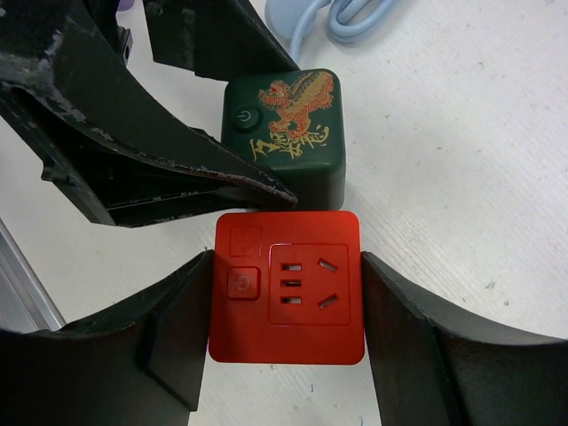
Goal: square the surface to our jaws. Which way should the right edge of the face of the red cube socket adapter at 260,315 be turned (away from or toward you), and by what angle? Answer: turn it 3 degrees away from me
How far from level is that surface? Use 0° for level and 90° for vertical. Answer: 8 degrees
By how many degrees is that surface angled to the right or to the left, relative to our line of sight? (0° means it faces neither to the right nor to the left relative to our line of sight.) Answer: 8 degrees to the left
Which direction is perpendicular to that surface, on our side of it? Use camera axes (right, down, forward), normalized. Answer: [-0.07, -0.22, -0.97]
